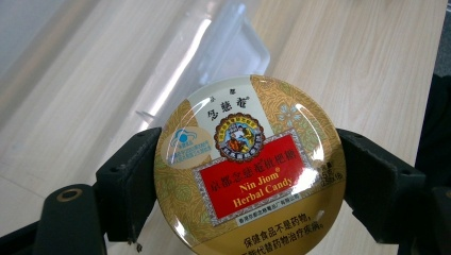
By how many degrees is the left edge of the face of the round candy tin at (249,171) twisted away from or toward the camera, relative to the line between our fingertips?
toward by 3°
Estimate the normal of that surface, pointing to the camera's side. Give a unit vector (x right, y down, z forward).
x=0.05, y=-0.14, z=-0.99
